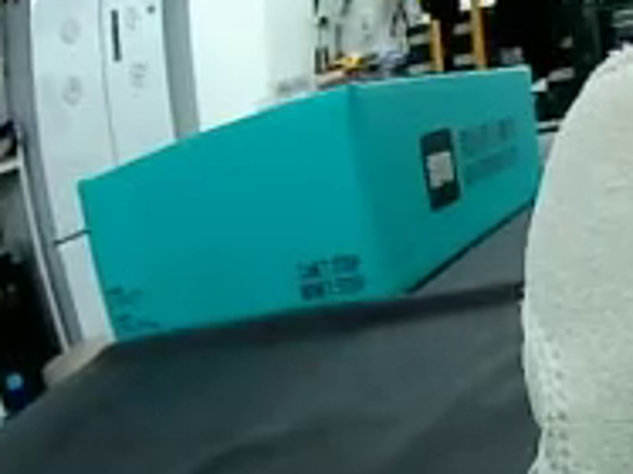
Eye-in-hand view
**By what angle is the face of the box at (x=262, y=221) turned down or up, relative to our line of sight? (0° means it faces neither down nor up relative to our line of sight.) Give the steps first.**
Normal (right, down, forward): x=-0.54, y=0.25, z=-0.80
Result: Down by 17 degrees.

